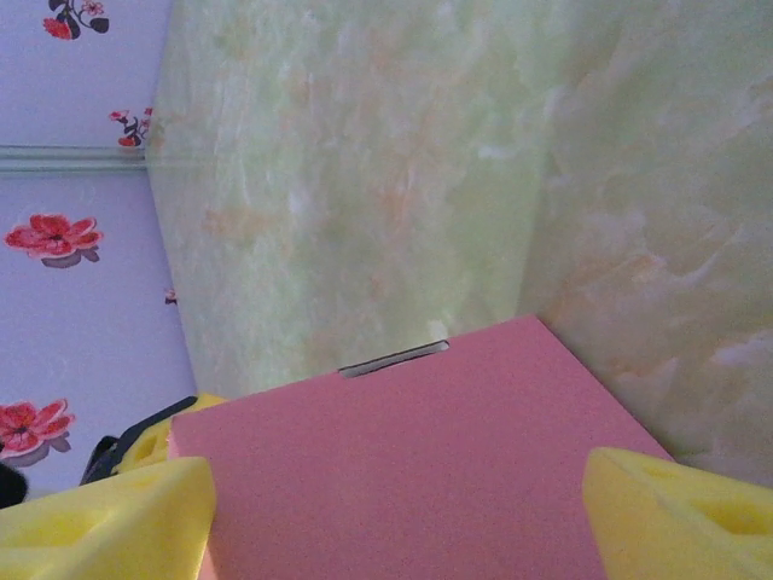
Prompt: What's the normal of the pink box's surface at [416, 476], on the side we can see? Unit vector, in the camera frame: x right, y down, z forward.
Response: (0.14, -0.84, -0.52)

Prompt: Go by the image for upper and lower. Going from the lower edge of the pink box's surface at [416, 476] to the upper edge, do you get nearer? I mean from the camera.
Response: no

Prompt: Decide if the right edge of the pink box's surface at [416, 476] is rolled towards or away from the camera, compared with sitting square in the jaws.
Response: away from the camera

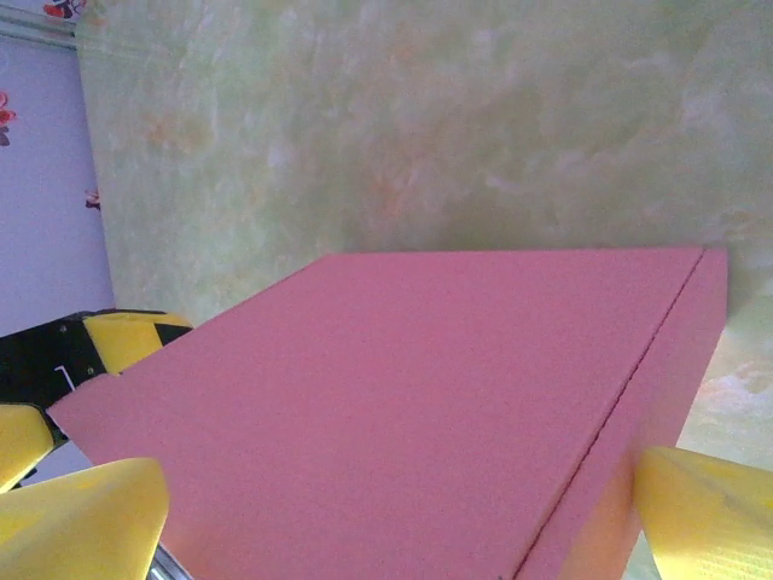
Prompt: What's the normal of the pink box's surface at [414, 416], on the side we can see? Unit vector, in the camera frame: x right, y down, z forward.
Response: (-0.28, -0.89, -0.35)

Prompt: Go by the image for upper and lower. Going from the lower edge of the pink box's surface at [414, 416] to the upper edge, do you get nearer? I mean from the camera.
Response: no

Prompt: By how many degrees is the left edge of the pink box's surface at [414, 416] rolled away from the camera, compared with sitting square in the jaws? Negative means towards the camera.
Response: 15

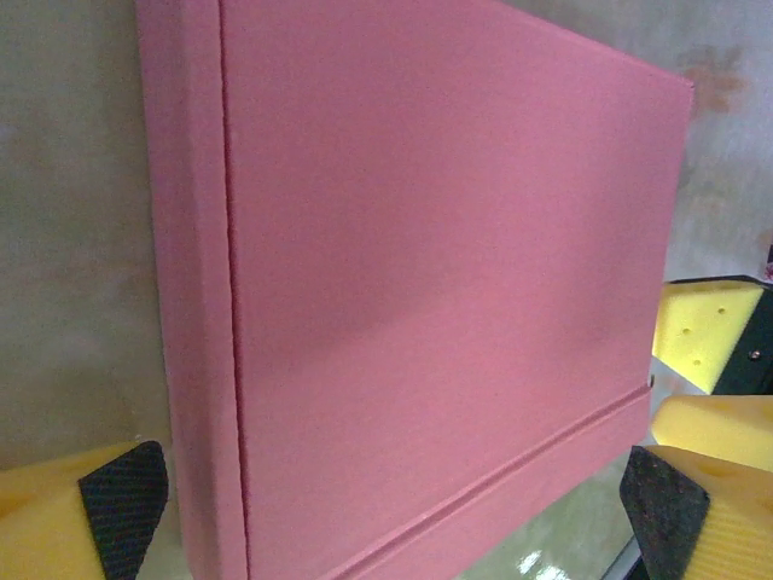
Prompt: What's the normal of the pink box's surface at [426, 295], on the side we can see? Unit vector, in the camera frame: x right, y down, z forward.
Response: (0.62, 0.17, -0.77)

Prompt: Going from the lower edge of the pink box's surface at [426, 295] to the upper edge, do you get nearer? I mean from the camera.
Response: yes

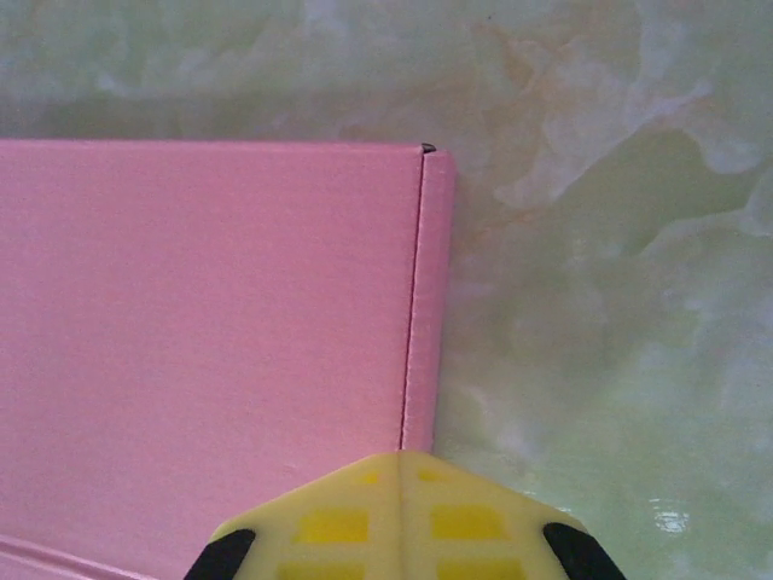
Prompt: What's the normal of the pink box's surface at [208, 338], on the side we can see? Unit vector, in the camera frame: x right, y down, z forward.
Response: (-0.27, 0.09, -0.96)

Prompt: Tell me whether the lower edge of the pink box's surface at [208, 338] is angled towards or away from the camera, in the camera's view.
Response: away from the camera

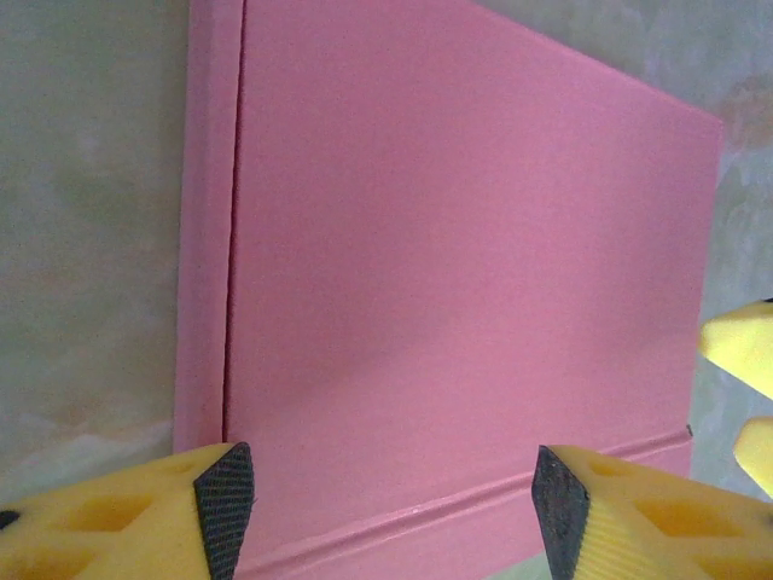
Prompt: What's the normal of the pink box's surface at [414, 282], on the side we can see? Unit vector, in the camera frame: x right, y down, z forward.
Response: (0.56, 0.10, -0.83)

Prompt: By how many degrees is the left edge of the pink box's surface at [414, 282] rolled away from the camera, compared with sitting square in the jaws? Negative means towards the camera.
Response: -35

